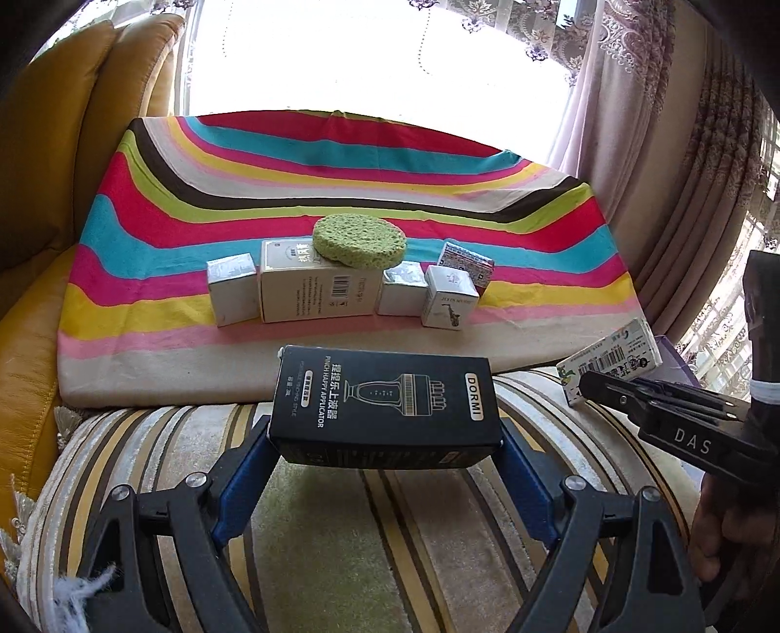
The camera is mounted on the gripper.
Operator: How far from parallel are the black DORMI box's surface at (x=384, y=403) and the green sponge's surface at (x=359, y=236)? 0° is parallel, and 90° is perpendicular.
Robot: 14°
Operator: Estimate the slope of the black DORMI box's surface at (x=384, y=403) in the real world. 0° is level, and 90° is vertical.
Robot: 11°
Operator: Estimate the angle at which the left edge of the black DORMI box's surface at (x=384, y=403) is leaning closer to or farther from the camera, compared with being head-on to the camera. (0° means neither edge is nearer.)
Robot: 5° closer
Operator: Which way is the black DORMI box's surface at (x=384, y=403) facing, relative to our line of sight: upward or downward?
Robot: up
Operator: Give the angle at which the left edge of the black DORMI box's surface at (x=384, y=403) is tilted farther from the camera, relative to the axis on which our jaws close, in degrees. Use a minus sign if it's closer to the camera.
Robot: -4
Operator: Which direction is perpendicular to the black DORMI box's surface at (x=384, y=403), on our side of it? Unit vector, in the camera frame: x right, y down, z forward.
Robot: x=0.10, y=-0.64, z=-0.77
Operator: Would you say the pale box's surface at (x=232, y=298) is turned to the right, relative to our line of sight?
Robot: yes
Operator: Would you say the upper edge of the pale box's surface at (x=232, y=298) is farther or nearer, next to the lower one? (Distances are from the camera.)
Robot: nearer
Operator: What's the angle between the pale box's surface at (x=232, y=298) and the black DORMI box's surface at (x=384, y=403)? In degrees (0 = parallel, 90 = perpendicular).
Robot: 84°
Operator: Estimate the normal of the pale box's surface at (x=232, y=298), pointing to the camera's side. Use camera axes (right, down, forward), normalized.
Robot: x=0.48, y=0.63, z=-0.61
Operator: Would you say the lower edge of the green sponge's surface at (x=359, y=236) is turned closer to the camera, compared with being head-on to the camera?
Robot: yes
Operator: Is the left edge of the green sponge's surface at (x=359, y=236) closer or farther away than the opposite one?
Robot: closer
